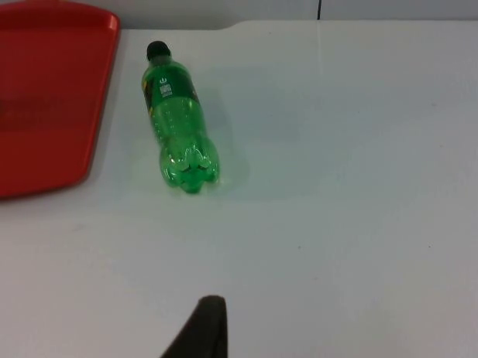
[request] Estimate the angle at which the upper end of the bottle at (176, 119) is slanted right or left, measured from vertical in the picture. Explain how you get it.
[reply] Ends: upper (156, 41); lower (194, 192)
Result: 14° left.
